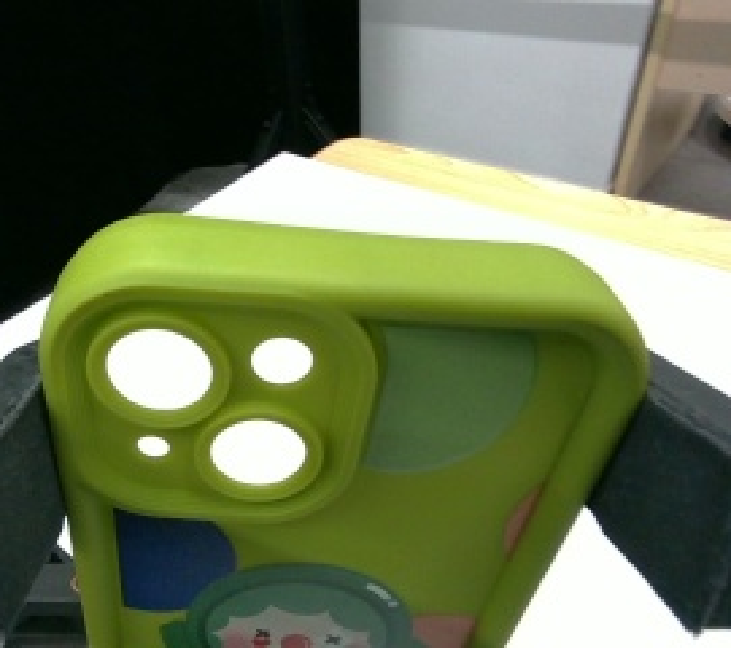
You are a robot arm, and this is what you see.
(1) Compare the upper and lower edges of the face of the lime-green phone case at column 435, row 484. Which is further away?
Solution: Lower
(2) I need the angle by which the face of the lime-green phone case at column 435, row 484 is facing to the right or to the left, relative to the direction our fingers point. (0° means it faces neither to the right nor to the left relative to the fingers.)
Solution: 0°
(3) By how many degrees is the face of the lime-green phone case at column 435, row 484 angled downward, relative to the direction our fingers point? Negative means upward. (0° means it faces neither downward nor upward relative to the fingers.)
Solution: 8
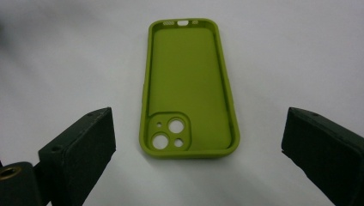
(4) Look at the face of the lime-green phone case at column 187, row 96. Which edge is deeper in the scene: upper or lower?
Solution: Upper
